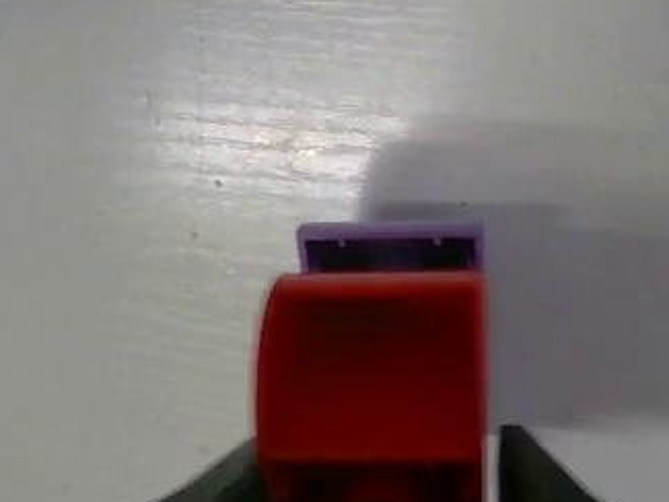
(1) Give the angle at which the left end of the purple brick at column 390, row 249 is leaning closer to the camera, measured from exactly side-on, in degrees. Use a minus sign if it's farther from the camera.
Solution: -5
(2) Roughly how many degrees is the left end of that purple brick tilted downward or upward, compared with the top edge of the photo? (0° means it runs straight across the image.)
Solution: 0 deg
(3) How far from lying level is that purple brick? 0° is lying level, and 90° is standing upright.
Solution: 10 deg
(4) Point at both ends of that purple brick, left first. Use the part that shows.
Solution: column 297, row 249 and column 482, row 249
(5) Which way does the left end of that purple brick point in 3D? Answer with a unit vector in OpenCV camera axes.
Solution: [-0.99, 0.01, 0.15]
